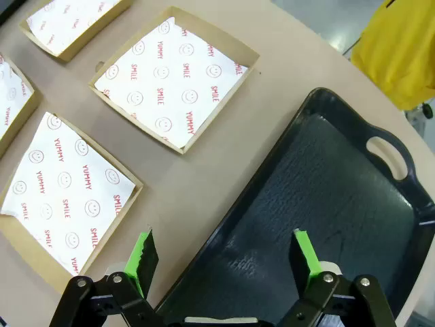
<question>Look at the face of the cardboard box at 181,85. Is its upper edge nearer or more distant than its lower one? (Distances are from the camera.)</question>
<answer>more distant</answer>
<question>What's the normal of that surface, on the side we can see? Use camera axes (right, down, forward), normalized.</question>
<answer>[0.14, -0.18, -0.97]</answer>
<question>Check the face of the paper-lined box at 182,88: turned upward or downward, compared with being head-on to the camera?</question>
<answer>upward</answer>
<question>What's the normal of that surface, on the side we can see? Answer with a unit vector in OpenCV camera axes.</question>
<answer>[0.14, -0.18, -0.97]</answer>
